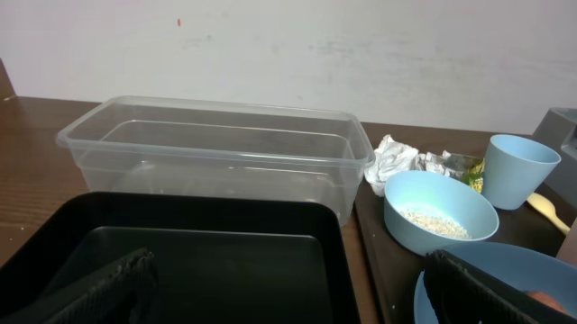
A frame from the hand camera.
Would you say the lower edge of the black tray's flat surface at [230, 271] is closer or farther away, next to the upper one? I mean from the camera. closer
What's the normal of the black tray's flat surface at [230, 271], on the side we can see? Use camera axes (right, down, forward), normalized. (0.08, -0.85, -0.53)
